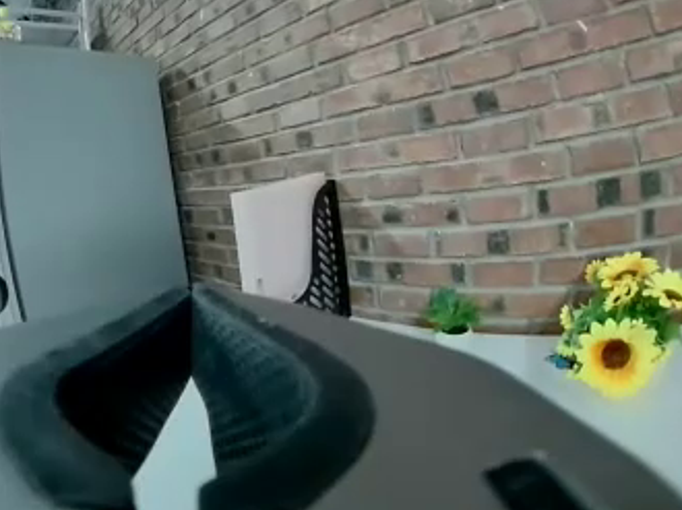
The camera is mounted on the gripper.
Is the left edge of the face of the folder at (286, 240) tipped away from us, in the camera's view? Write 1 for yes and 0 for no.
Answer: 0
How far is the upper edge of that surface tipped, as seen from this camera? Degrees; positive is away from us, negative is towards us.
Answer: -3
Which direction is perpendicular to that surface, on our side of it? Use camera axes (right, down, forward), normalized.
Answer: (0.76, 0.05, -0.65)
